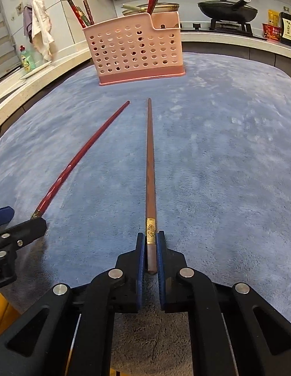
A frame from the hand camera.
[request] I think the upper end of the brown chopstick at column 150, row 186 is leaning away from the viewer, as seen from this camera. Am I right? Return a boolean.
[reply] True
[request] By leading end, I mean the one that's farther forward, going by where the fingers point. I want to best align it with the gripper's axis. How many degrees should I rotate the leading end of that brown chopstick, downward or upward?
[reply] Turn it 40 degrees downward.
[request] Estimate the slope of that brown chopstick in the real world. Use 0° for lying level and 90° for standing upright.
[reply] 1 degree.
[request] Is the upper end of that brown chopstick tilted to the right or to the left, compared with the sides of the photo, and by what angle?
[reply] 1 degree to the left.
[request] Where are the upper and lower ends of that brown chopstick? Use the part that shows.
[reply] column 149, row 98 and column 151, row 273
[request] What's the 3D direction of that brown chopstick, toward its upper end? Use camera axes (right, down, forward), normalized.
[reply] x=0.01, y=-0.80, z=0.61
